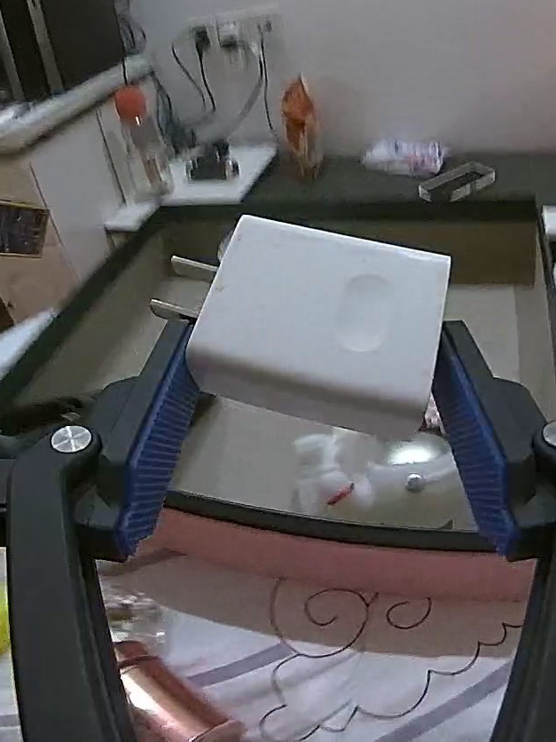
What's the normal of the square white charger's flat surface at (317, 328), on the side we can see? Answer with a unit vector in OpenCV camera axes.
[-0.02, -0.31, -0.95]
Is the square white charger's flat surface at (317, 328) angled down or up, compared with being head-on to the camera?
up
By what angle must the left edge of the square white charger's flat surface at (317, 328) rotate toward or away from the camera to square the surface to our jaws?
turn it 1 deg away from the camera
